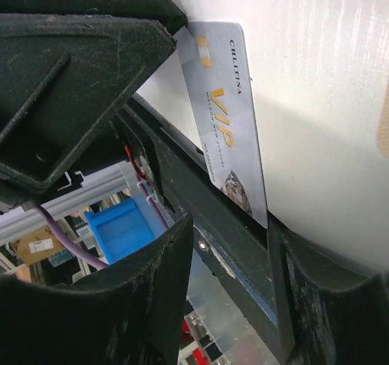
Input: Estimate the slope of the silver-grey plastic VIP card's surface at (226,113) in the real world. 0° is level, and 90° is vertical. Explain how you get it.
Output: Normal (right, down, forward): [-0.87, 0.42, -0.26]
Up: [-0.86, 0.43, -0.27]
Result: 0 degrees
